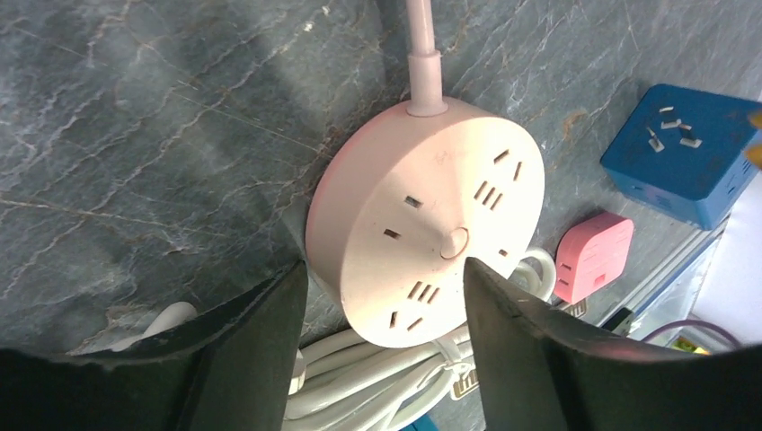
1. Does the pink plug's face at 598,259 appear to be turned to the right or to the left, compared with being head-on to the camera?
right
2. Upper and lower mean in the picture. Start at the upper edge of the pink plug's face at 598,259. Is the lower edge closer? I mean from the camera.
no
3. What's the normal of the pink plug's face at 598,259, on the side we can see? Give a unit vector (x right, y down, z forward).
x=0.51, y=0.36, z=-0.78
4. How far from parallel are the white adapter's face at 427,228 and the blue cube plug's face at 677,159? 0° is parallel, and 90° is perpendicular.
89 degrees
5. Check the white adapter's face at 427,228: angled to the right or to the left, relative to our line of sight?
right
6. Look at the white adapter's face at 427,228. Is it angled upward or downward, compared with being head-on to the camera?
down
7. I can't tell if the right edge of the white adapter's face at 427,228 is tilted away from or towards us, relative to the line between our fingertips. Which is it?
away
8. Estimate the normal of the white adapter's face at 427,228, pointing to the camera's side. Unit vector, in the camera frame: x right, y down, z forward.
x=0.52, y=0.44, z=-0.73
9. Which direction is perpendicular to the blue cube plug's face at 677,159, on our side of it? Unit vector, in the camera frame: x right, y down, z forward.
x=-0.67, y=-0.30, z=-0.68
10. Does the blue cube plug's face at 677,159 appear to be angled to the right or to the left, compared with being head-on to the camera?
left
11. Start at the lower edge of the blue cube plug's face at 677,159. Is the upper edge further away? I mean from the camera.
yes
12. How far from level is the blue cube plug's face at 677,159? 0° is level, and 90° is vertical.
90 degrees
